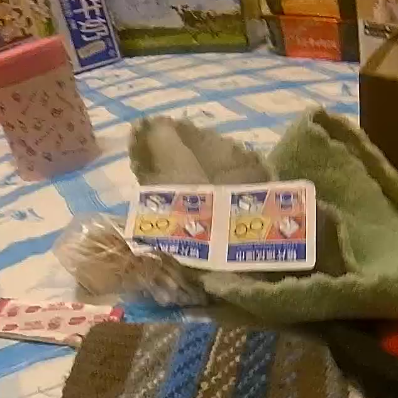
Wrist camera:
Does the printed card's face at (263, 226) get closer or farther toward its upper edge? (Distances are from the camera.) Farther
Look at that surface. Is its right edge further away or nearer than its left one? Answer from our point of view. Nearer
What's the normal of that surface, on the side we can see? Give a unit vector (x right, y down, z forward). (-0.40, -0.48, -0.78)
